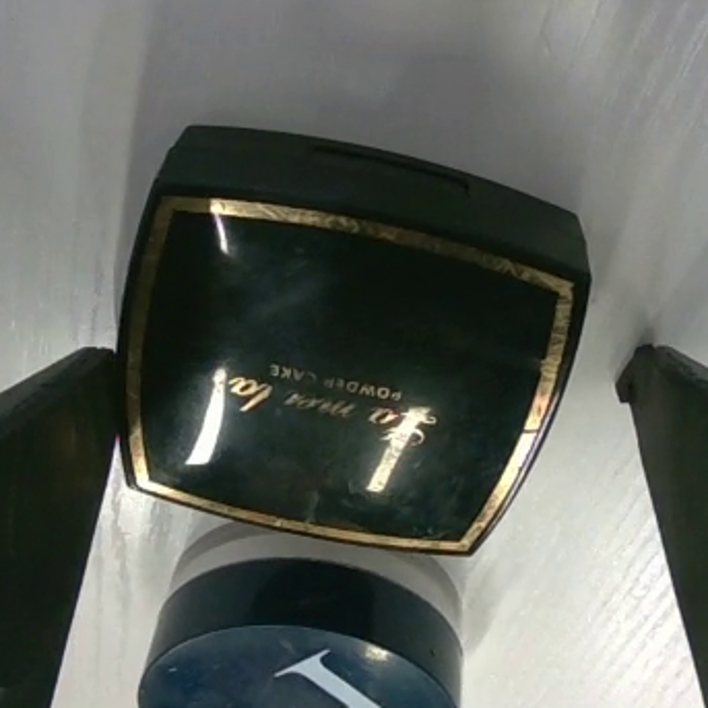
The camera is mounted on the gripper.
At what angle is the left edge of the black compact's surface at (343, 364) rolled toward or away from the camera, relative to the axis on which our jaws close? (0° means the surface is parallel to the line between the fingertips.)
Away by 3 degrees
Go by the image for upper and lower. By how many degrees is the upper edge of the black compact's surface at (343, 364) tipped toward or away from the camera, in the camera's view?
Toward by 38 degrees
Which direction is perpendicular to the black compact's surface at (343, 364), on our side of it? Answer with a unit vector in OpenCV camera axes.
x=-0.08, y=0.61, z=-0.79
